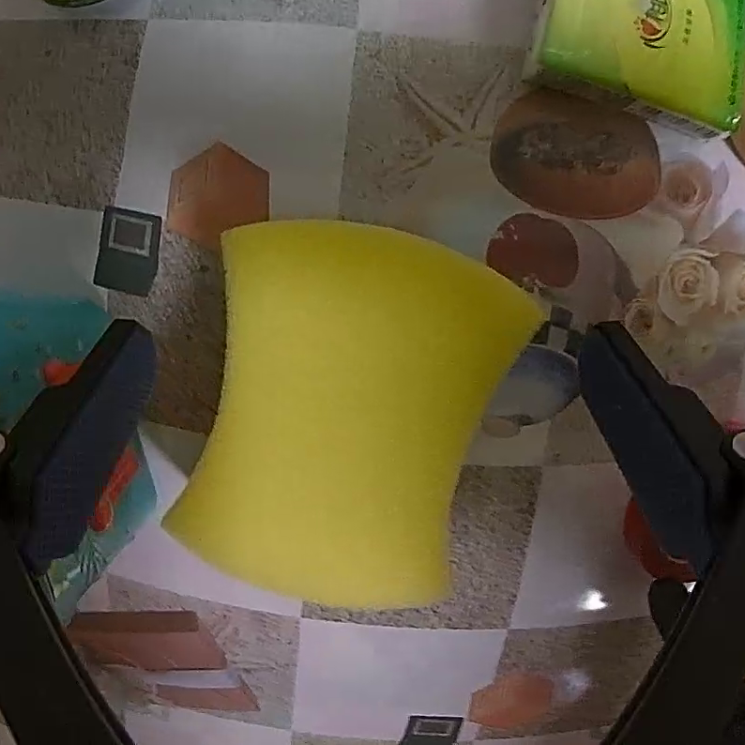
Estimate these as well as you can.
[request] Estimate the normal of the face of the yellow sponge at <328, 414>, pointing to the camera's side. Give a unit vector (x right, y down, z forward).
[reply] x=0.00, y=0.20, z=-0.98
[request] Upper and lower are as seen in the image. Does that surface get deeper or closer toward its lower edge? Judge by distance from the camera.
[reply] deeper
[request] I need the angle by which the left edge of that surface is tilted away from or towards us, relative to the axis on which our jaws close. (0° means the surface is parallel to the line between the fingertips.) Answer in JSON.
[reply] {"direction": "away", "degrees": 2}
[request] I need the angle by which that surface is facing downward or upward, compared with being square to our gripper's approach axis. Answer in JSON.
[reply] {"direction": "up", "degrees": 24}
